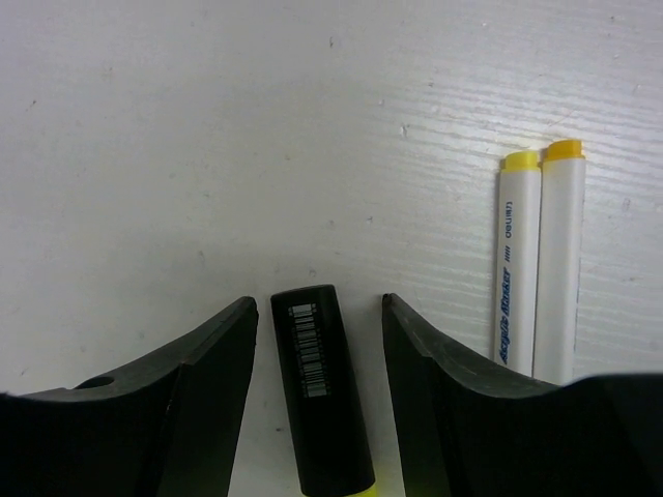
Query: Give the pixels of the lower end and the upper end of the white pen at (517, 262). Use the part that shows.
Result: (511, 372) and (523, 151)
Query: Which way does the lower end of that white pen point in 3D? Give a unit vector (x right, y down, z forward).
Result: x=-0.04, y=1.00, z=0.02
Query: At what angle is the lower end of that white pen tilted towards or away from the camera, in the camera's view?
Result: Away by 2 deg.
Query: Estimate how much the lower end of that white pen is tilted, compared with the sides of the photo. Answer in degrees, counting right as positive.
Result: -3
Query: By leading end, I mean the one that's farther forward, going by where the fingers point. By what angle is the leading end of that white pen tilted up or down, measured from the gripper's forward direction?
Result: Up by 41 deg.
